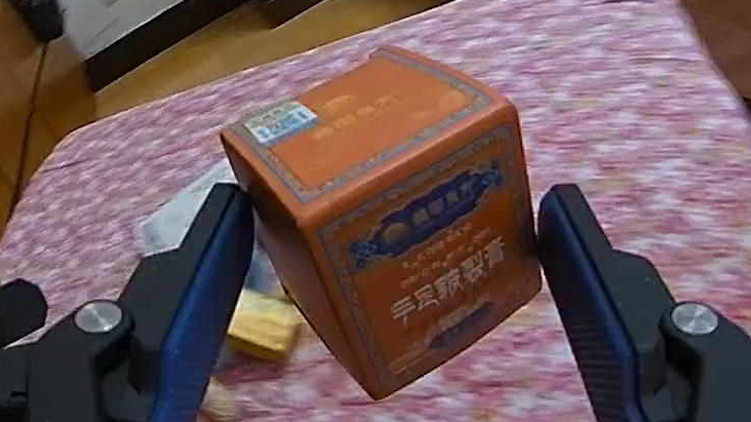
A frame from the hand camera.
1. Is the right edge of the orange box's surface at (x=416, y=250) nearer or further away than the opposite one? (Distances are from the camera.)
Further away.
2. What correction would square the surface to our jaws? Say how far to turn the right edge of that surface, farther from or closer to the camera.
Turn it 26 degrees closer to the camera.
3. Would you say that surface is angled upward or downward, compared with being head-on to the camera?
Down.
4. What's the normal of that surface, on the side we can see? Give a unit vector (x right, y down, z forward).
[0.42, 0.40, -0.82]
